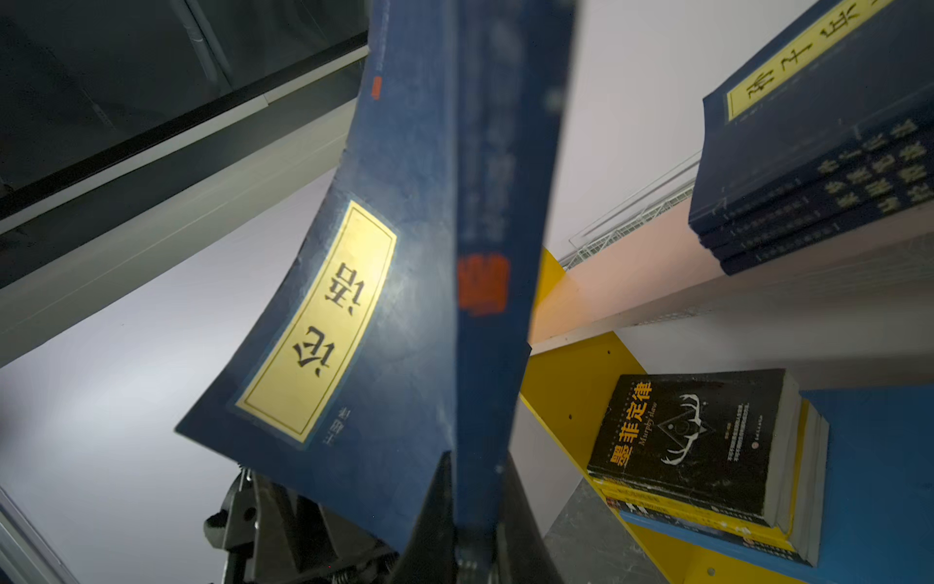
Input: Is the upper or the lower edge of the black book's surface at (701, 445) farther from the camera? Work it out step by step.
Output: Normal (right, down, forward): (-0.73, -0.68, -0.09)
Result: Upper.
